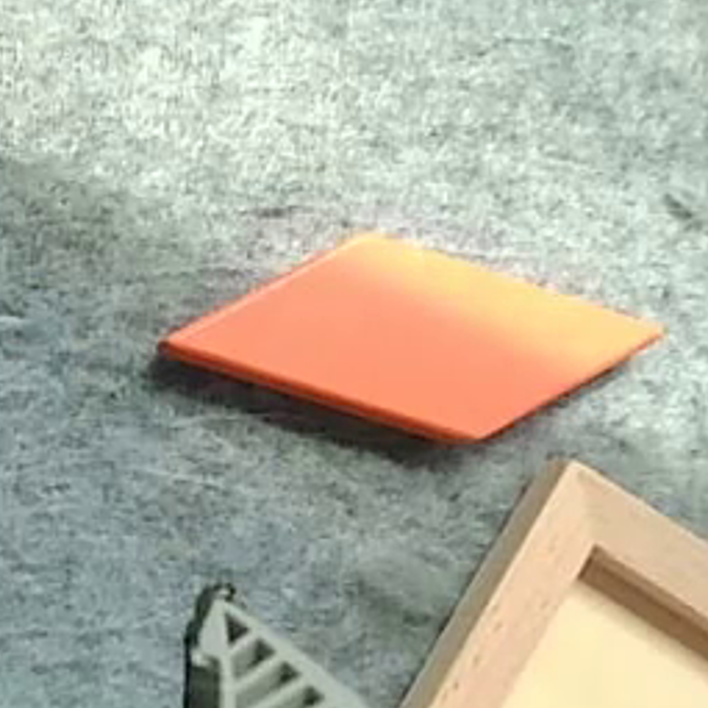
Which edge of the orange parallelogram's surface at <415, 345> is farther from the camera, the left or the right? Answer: The right edge.
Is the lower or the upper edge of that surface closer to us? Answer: The lower edge.
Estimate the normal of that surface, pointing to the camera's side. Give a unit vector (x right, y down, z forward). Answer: [0.35, -0.15, -0.92]
